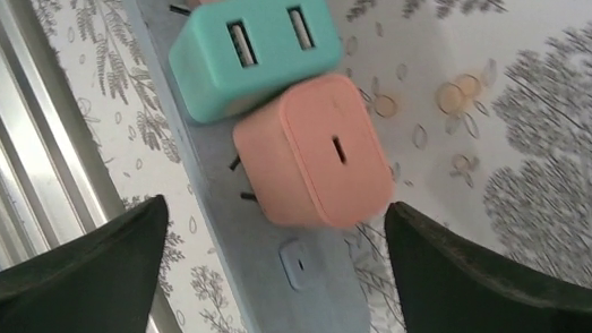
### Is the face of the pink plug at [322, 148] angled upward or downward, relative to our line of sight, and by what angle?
upward by 3 deg

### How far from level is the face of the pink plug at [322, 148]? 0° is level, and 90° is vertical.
46 deg

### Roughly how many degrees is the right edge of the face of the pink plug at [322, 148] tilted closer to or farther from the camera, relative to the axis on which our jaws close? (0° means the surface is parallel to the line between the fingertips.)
farther from the camera by 25 deg

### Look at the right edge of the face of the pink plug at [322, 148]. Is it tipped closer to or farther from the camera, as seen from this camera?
farther from the camera

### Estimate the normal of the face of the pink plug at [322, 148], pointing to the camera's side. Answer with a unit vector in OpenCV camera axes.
x=0.45, y=-0.01, z=-0.89

